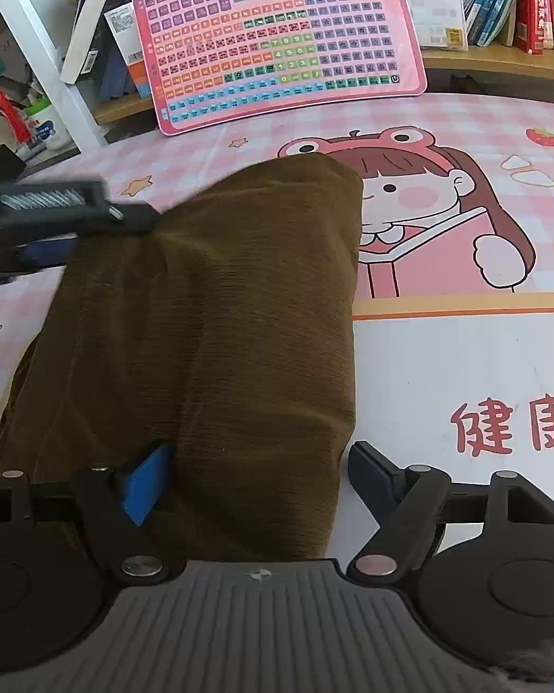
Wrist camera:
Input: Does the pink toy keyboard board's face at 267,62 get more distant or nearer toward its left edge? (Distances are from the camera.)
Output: More distant.
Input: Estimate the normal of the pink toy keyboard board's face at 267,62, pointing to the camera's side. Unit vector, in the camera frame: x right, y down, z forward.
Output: (-0.15, 0.47, -0.87)
